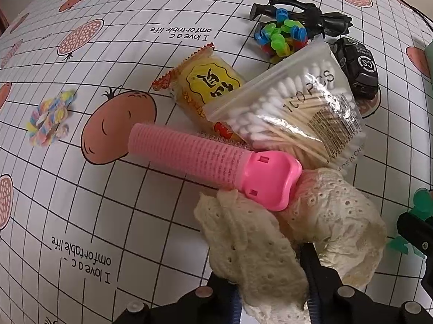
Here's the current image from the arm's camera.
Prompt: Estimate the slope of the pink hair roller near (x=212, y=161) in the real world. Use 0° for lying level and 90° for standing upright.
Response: 13 degrees

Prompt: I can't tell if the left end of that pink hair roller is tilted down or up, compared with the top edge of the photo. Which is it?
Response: Up

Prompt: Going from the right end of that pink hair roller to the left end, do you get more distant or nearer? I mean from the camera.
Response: More distant

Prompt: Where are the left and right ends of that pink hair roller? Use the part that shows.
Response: (x=129, y=136) and (x=296, y=189)

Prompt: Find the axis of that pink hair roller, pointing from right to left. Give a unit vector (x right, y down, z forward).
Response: [-0.87, -0.28, 0.40]

